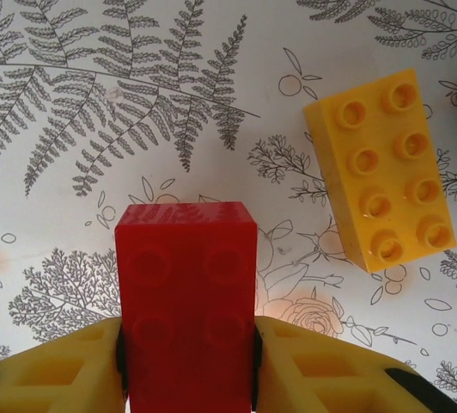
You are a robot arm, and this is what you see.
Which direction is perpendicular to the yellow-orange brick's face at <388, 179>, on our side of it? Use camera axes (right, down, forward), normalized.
x=0.05, y=0.16, z=-0.99
